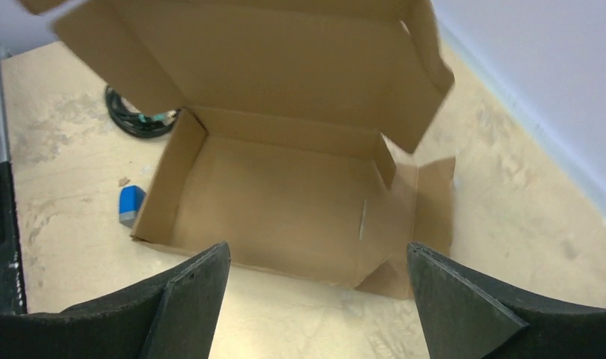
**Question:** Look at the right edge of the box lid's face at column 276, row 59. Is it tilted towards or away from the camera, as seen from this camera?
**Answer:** towards

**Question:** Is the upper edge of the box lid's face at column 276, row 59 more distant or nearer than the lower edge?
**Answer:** nearer

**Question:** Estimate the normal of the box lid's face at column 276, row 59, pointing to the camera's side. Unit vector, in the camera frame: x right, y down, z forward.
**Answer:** [-0.22, 0.92, -0.33]

